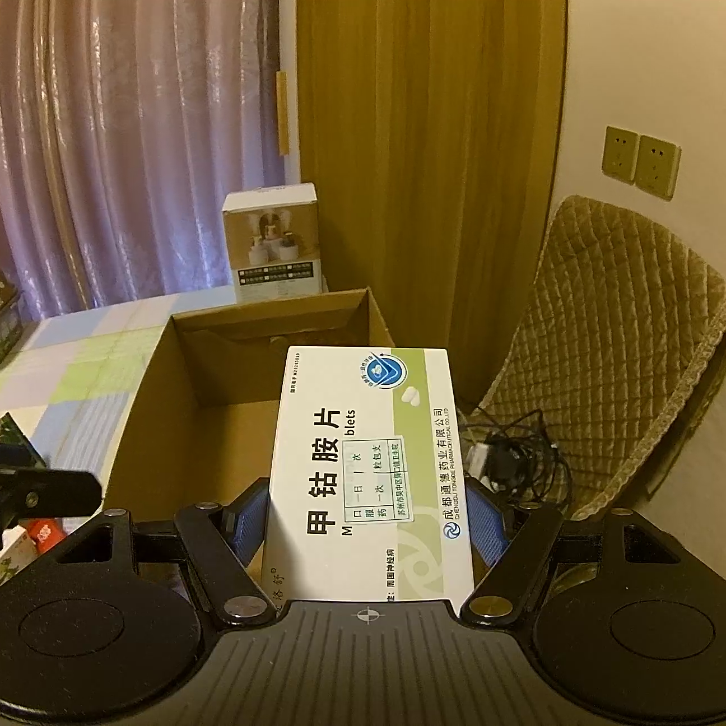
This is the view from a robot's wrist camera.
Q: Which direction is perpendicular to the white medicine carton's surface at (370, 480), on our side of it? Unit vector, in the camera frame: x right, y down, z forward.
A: (0.01, -0.64, -0.77)
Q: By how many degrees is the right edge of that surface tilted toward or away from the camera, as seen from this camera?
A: away by 2°
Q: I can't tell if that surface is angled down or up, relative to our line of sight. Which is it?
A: up
